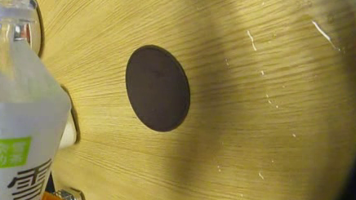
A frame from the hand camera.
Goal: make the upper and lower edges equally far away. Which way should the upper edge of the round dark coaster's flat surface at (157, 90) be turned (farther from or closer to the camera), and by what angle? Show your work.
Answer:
Normal (right, down, forward): (-0.57, 0.24, -0.78)
Result: Turn it 16° farther from the camera
